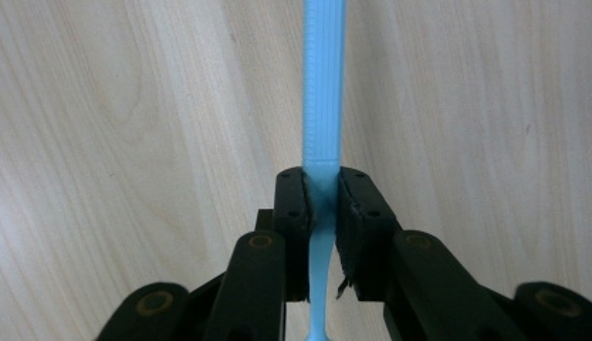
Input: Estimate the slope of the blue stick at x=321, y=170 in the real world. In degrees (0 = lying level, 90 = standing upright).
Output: 5 degrees.
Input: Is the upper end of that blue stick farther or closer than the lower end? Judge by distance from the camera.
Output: Closer.
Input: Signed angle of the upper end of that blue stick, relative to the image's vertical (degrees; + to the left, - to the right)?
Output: -1
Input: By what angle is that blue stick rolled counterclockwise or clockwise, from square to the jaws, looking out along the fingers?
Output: 0 degrees.
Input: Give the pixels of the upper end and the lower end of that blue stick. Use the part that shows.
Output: x=324, y=0 and x=318, y=340
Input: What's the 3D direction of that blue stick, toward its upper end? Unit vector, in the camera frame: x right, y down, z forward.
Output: (-0.01, -0.96, -0.26)
